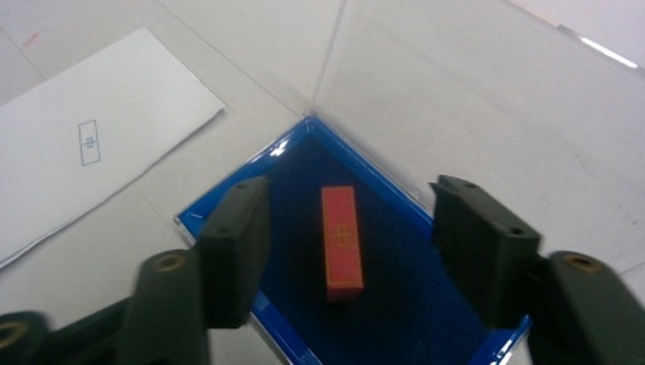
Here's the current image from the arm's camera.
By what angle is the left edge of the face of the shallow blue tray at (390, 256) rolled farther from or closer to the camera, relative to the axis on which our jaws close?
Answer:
1° farther.
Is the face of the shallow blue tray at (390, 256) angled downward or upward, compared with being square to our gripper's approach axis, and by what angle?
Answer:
44° up.
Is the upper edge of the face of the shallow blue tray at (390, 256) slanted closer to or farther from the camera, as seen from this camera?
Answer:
Farther.
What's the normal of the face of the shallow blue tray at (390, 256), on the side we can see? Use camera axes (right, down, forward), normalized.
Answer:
x=-0.01, y=-0.44, z=-0.90
